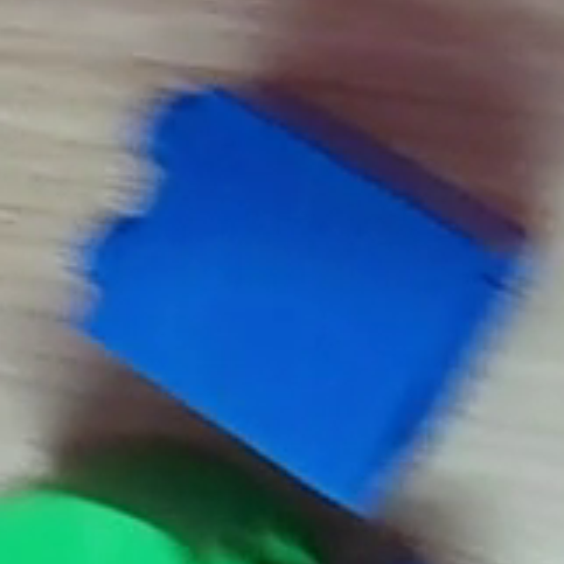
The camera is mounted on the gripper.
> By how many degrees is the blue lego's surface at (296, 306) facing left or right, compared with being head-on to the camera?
17° left
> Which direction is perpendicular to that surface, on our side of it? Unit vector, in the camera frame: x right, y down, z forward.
x=-0.31, y=0.08, z=-0.95
